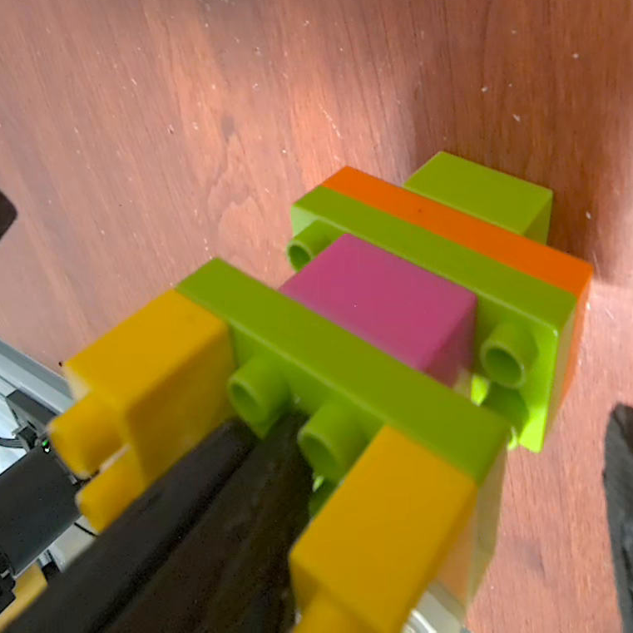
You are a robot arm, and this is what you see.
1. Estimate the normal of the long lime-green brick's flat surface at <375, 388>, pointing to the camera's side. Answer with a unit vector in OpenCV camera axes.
x=-0.08, y=-0.66, z=-0.75
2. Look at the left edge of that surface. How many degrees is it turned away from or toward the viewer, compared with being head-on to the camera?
away from the viewer by 1°
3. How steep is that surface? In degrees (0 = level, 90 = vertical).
87°
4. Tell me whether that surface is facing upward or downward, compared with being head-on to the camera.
upward
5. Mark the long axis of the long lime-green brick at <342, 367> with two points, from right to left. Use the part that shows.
<499, 463> and <186, 271>
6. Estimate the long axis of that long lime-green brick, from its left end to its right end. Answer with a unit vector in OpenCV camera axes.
x=0.77, y=0.43, z=-0.48
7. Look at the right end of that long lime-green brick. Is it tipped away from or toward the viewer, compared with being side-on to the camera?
toward the viewer
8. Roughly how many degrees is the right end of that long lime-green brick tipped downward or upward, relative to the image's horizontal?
downward by 32°
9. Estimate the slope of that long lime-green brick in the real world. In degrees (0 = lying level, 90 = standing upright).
2°
